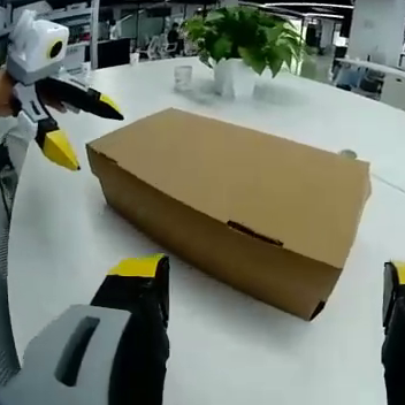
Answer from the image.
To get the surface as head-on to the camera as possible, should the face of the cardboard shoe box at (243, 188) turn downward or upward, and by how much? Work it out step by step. Normal (right, down, forward): x=-0.07, y=-0.77, z=-0.64
Result: turn it down by 53°
